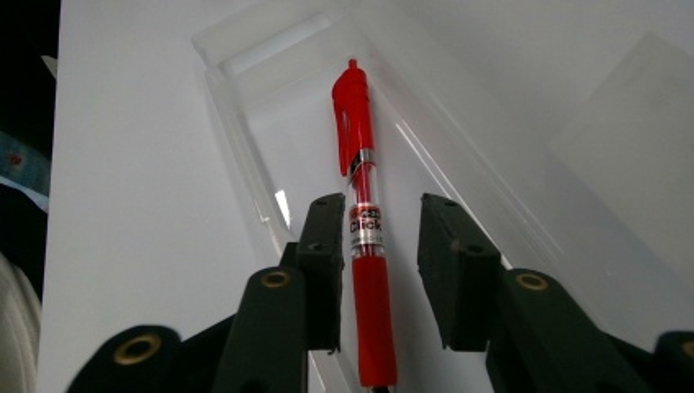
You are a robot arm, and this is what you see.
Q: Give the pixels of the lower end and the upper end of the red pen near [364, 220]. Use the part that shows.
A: [381, 390] and [348, 60]
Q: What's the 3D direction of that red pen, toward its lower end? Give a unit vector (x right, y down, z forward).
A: x=0.07, y=0.89, z=-0.46
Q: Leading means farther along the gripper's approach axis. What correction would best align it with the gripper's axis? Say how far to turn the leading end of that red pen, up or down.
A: turn it down by 45 degrees
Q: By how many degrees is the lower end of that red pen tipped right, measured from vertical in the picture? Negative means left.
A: 6
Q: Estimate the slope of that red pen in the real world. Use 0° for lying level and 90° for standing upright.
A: 1 degree
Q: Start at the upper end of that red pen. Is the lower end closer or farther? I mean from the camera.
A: closer
